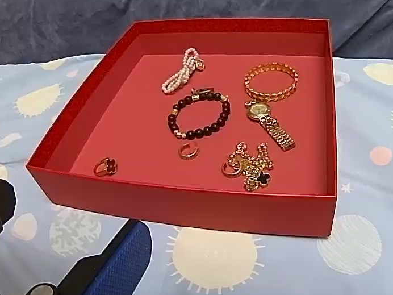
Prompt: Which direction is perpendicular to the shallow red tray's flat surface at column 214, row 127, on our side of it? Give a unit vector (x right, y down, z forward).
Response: (-0.19, -0.68, -0.71)

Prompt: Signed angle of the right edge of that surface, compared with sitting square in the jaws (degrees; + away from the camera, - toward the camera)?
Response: -1

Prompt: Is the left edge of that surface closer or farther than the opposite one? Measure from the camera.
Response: farther

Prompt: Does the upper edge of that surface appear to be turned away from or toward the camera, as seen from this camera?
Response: away

